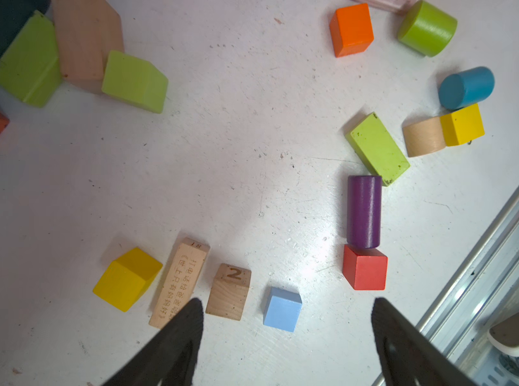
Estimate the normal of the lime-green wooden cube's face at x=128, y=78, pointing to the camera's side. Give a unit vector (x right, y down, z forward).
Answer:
[-0.05, 0.15, -0.99]
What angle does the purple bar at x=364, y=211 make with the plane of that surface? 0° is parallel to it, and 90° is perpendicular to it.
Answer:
3 degrees
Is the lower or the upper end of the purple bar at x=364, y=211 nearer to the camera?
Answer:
the upper end
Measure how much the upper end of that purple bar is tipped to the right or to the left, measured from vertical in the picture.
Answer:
2 degrees to the right
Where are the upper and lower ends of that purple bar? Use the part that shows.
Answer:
x=365, y=175 and x=362, y=248
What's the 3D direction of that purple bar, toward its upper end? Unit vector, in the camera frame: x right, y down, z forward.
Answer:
[-0.01, -1.00, -0.09]
